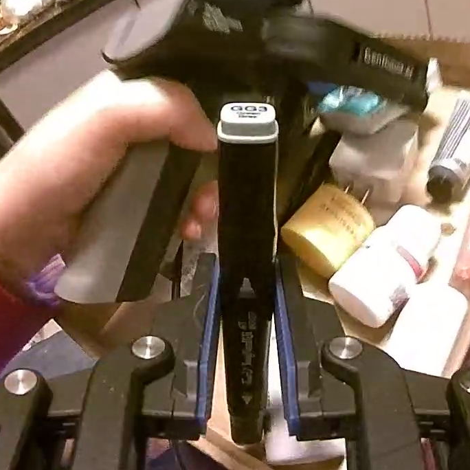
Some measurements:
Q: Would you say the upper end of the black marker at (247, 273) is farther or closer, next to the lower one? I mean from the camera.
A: Closer.
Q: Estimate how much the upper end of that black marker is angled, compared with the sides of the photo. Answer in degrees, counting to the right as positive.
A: 0
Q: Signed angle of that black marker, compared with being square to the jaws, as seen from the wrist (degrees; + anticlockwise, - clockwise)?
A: 0
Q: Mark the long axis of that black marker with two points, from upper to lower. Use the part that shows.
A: (247, 101) and (248, 444)
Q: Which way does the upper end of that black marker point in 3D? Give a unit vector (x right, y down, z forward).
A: (-0.02, -0.86, -0.51)
